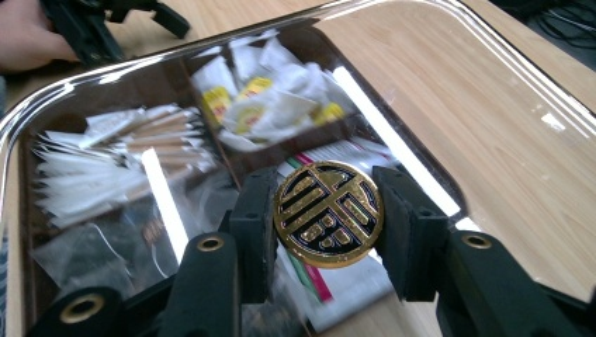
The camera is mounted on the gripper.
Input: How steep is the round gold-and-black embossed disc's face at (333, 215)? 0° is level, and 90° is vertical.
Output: 4 degrees
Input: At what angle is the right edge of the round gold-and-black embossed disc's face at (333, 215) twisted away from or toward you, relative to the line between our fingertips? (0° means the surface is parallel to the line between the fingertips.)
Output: Toward me by 3 degrees
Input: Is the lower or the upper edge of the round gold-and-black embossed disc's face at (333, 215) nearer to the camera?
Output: The lower edge
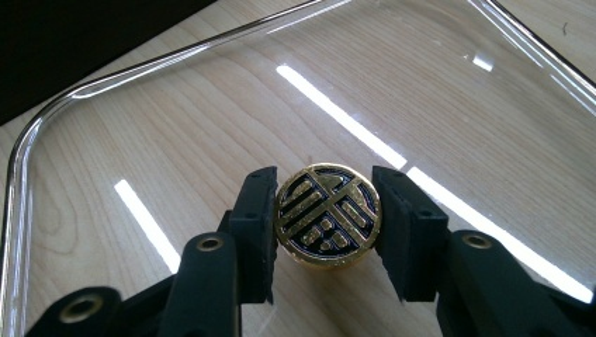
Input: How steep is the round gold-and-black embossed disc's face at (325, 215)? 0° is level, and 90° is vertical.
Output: 2 degrees
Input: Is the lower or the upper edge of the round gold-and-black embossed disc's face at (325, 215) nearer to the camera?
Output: The lower edge
